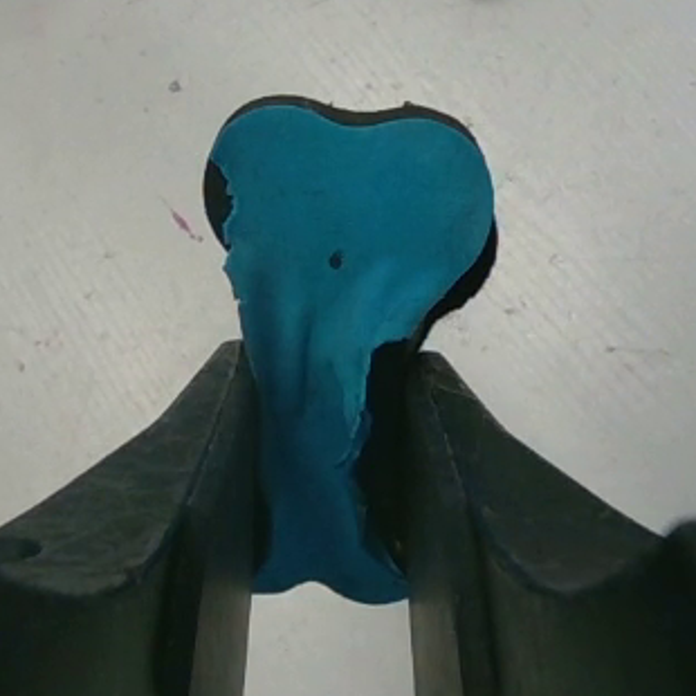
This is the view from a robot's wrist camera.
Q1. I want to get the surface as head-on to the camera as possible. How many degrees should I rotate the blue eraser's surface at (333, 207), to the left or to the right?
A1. Turn it to the right by 3°.

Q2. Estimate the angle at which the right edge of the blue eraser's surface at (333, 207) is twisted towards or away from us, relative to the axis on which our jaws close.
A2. Towards us by 2°.

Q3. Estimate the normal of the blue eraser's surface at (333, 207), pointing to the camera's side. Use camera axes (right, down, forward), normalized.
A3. x=-0.03, y=0.23, z=-0.97

